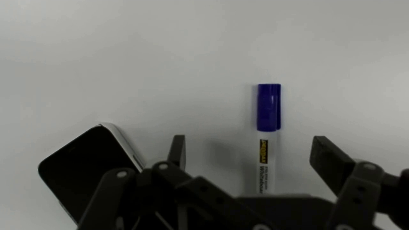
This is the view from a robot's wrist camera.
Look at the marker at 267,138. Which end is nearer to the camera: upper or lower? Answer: upper
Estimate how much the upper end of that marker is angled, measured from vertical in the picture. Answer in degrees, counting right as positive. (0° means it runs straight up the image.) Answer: 3
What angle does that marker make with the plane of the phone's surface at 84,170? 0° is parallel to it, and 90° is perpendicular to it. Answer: 2°
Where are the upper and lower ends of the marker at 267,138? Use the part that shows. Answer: 270,83 and 264,194
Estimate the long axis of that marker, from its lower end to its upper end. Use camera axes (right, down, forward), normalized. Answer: x=0.03, y=-1.00, z=-0.09
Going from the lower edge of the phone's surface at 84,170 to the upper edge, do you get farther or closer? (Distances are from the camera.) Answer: closer
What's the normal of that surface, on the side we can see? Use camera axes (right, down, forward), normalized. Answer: x=0.01, y=0.13, z=-0.99
